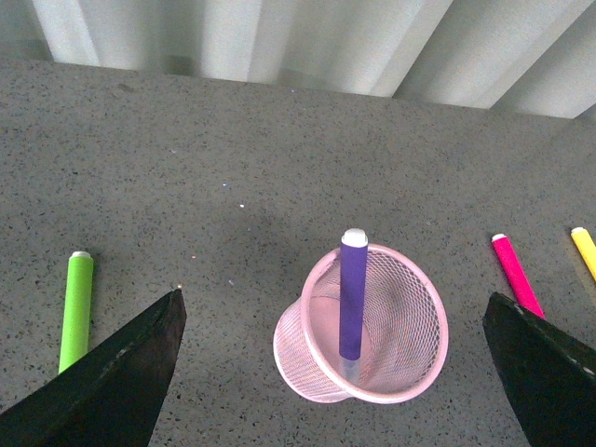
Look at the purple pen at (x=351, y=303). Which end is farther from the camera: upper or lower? the lower end
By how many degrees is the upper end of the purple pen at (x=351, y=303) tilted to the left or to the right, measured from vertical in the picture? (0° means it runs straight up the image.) 2 degrees to the right
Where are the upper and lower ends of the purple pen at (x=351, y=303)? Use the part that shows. (x=354, y=228) and (x=348, y=383)
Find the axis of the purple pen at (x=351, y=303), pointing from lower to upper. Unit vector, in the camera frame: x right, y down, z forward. [-0.04, -0.91, -0.42]
